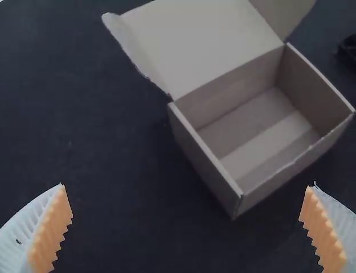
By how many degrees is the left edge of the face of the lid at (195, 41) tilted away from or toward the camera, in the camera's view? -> Toward by 6 degrees
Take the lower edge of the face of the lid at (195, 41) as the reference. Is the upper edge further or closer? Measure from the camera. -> Further
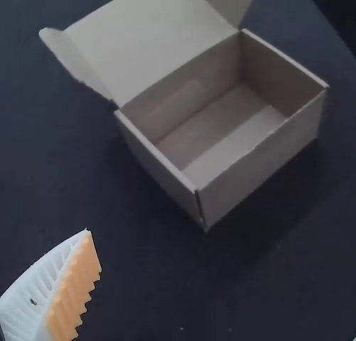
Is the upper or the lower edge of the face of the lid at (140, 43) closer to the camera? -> Lower
